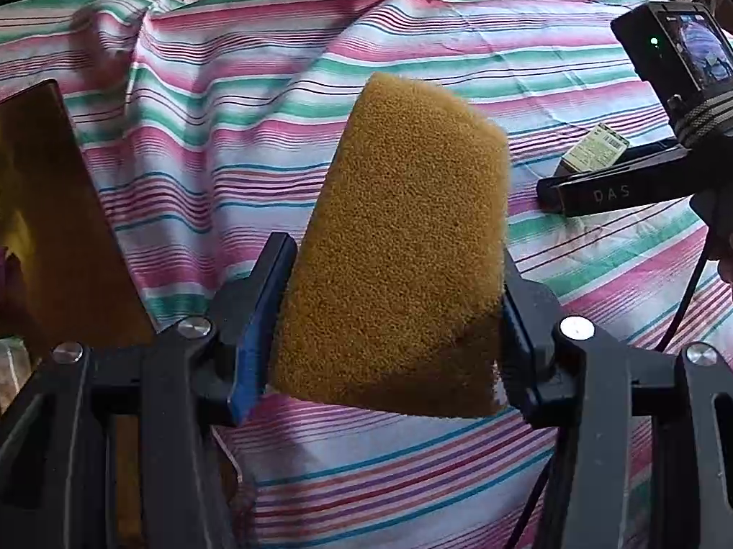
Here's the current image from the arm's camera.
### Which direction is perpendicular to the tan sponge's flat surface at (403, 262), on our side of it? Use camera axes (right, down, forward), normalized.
(0.06, -0.23, -0.97)

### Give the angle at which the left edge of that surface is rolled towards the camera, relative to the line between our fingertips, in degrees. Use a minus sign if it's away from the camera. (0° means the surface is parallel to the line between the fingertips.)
5

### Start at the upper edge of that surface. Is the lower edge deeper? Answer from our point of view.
No

